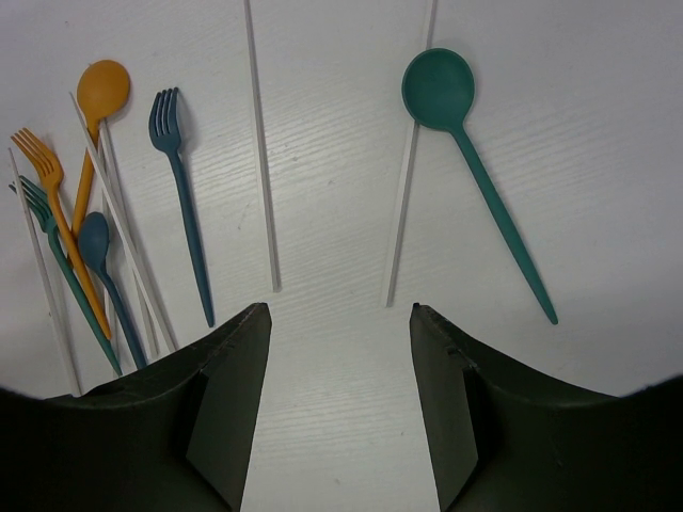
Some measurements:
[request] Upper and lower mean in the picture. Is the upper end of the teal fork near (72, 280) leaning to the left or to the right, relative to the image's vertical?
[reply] left
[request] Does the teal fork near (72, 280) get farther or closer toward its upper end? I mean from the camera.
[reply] farther
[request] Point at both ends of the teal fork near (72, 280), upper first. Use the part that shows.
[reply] (23, 175) and (118, 376)
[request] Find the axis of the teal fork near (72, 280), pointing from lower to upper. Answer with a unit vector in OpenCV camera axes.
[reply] (-0.48, -0.87, 0.09)
